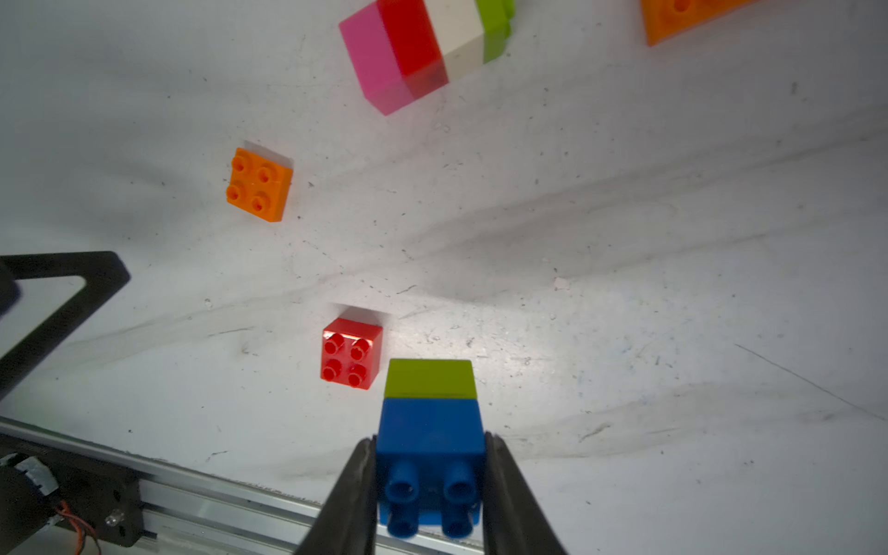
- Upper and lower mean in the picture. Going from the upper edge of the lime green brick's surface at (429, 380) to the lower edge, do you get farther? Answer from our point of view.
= no
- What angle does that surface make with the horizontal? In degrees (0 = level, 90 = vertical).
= 77°
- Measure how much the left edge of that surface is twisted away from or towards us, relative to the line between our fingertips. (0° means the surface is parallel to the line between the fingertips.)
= 0°
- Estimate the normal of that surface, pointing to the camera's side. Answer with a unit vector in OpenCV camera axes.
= [0.02, -0.91, -0.42]
